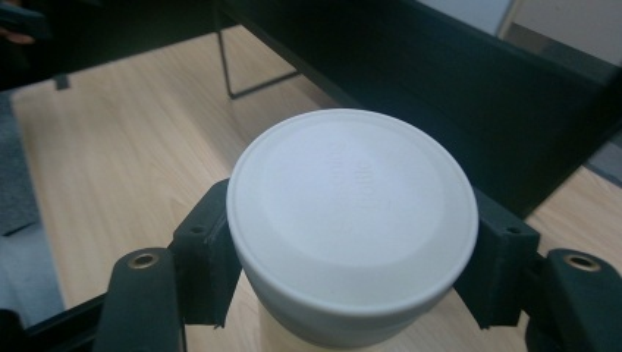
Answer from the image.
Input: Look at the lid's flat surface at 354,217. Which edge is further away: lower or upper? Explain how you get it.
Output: Normal (right, down, forward): [0.05, -0.58, -0.81]
Result: Upper.
